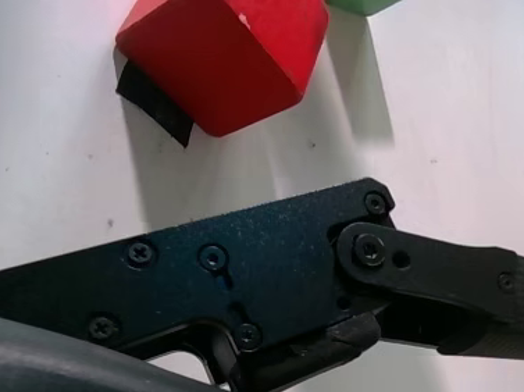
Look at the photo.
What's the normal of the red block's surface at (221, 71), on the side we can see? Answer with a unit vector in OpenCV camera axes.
x=-0.22, y=0.77, z=-0.60
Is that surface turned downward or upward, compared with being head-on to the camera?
down
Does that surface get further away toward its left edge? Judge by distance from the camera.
yes
